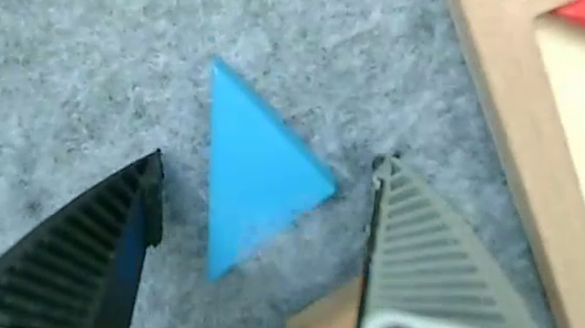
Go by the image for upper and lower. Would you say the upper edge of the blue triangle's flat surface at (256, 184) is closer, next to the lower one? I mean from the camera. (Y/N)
Y
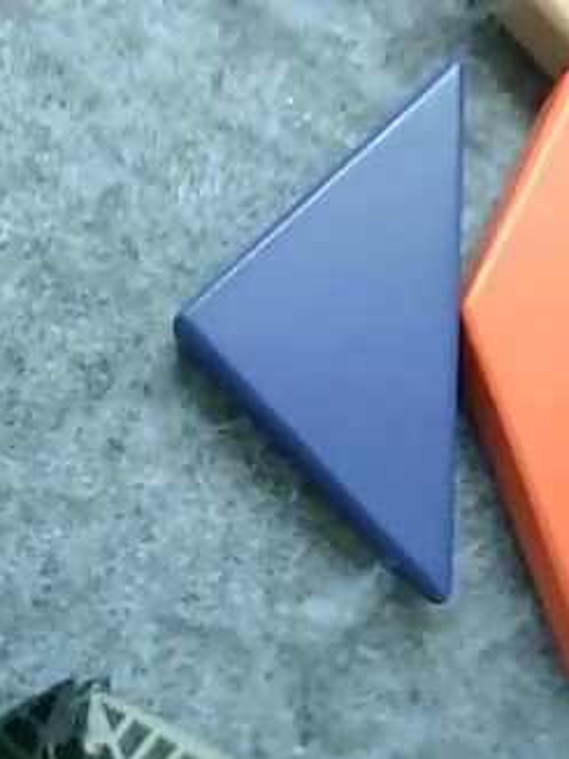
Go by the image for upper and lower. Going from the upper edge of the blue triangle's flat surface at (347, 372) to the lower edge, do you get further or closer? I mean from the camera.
closer
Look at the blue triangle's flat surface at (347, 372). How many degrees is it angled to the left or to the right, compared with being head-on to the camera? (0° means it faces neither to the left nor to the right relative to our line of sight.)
14° right
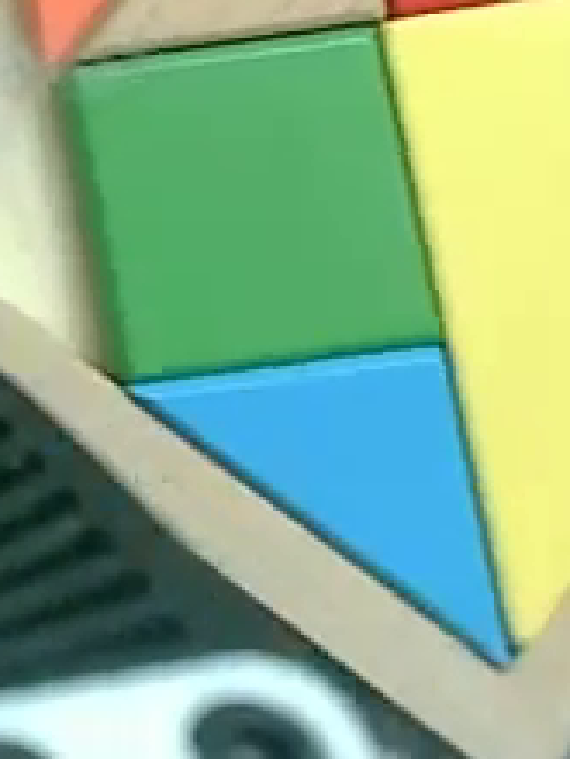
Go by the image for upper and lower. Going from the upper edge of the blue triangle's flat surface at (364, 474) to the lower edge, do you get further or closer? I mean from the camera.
further
